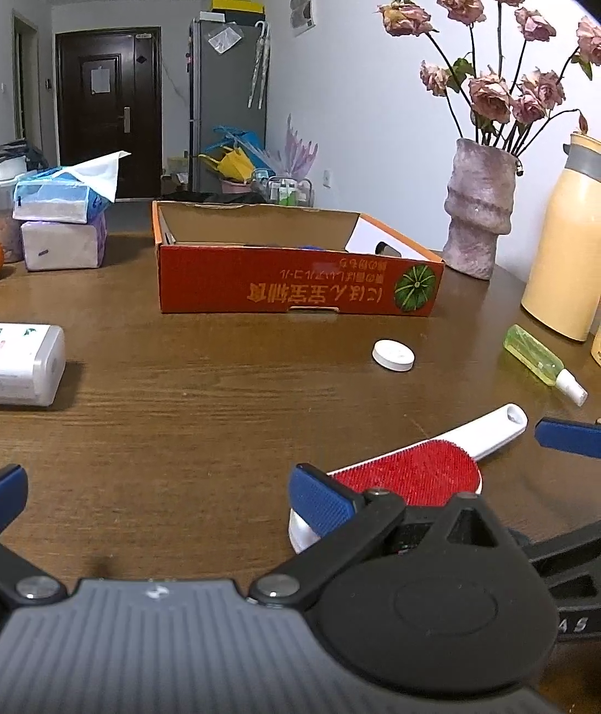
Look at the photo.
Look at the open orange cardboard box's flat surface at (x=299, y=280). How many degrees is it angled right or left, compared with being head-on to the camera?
20 deg right.
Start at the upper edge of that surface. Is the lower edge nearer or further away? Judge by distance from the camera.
Further away.
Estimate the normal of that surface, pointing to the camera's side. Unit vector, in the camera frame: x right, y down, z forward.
x=0.30, y=0.57, z=-0.77
